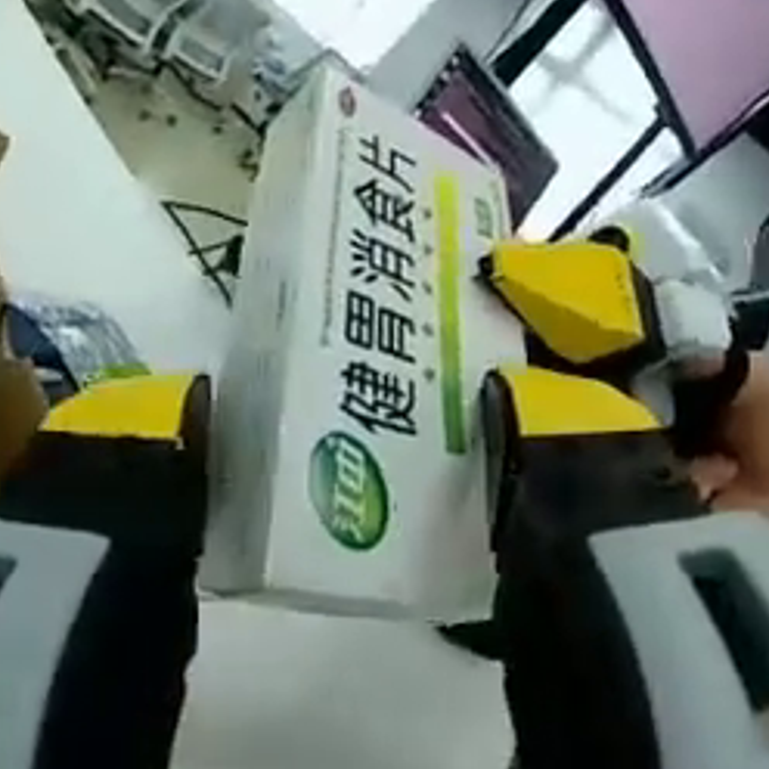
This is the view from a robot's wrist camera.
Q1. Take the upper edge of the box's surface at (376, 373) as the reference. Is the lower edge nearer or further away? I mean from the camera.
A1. Nearer.

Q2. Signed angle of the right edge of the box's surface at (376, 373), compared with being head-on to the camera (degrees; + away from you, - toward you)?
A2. 43

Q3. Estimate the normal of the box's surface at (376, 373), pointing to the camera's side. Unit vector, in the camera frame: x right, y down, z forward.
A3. x=0.67, y=-0.25, z=-0.70

